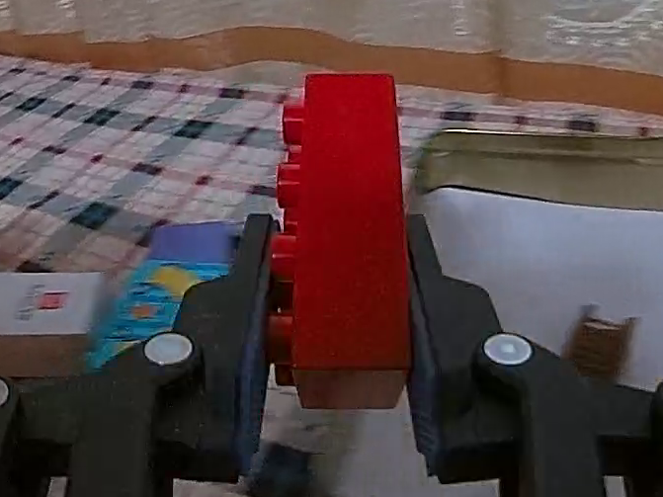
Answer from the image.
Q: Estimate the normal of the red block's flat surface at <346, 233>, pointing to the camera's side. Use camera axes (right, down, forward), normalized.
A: [-0.05, -0.44, -0.90]
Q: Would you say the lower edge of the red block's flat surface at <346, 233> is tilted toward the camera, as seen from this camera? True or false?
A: true
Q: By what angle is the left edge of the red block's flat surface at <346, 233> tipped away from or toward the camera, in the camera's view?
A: 2 degrees away from the camera
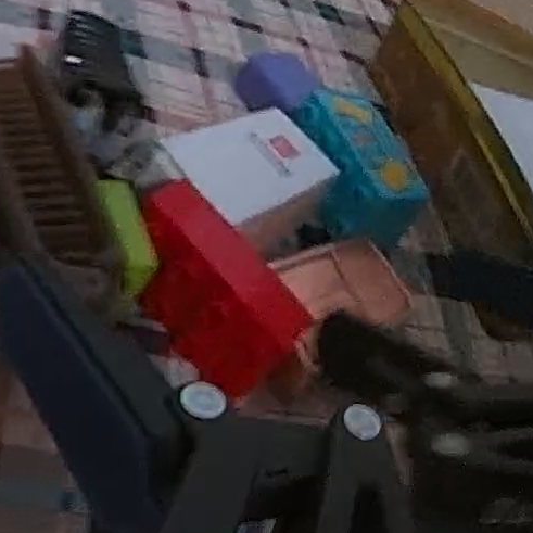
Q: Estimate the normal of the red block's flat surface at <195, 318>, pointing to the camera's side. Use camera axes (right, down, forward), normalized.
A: [-0.45, 0.38, -0.80]
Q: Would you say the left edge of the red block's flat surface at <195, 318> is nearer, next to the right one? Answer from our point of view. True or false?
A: false
